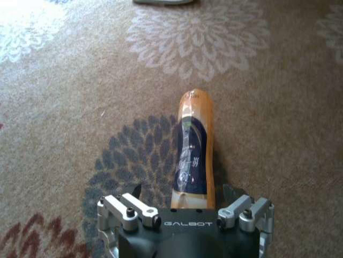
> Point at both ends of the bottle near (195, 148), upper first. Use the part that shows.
(195, 89) and (195, 209)
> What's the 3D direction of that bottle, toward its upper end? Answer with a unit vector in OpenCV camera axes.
x=0.08, y=-0.85, z=0.52
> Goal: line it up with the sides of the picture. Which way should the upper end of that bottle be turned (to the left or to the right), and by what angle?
0 deg
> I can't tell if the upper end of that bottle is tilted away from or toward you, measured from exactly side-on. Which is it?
Away from me
